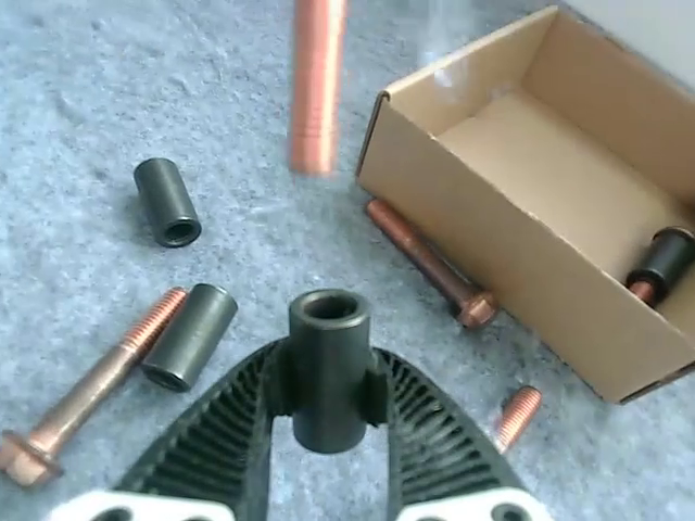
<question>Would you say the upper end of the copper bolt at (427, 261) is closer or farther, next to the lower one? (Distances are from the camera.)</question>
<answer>Farther</answer>
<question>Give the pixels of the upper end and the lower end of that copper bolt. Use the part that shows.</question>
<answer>(370, 202) and (487, 322)</answer>
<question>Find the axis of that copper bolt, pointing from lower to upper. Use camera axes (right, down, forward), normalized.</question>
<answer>x=-0.60, y=-0.68, z=0.43</answer>
